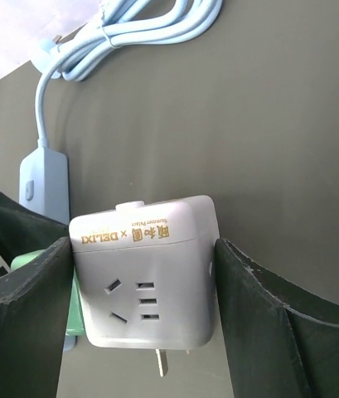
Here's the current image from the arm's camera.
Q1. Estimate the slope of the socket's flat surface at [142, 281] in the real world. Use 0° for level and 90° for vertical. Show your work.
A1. Normal (right, down, forward): (-0.25, 0.11, -0.96)
Up: (-0.65, -0.16, -0.74)
Result: 31°

